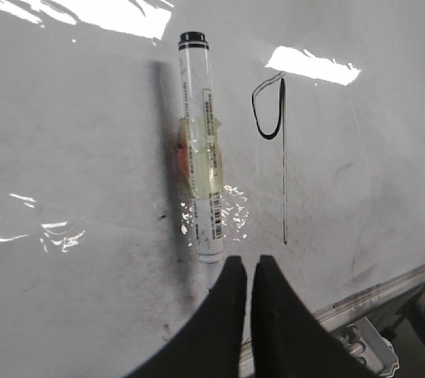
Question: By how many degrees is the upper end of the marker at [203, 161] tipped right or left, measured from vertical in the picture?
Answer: 5° left

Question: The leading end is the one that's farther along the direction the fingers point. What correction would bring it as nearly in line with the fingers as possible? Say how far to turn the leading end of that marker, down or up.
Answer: turn it 74° down

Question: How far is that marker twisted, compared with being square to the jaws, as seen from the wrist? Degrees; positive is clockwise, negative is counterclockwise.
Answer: -6

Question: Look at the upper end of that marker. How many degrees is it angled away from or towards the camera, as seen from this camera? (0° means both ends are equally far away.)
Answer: 2° towards

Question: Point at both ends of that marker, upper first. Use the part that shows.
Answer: [192, 31] and [213, 287]

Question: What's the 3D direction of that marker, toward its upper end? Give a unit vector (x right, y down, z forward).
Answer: x=-0.08, y=-0.99, z=-0.11

